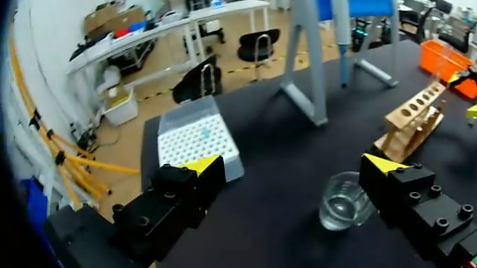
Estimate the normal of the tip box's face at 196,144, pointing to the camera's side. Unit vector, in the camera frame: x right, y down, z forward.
[-0.16, -0.67, -0.73]

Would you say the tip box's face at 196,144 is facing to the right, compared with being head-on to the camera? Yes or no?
no

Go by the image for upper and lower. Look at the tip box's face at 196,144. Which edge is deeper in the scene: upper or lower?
upper

